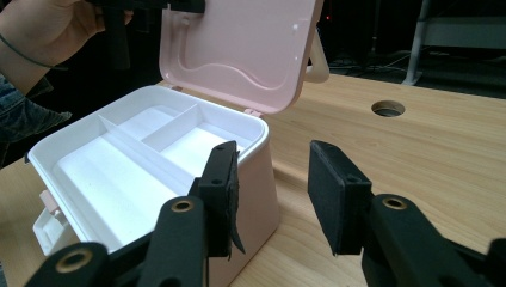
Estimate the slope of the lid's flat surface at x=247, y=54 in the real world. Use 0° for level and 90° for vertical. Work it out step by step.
Normal (right, down, forward): [-0.63, 0.13, -0.77]
Up: [-0.18, -0.77, -0.62]
Result: 61°
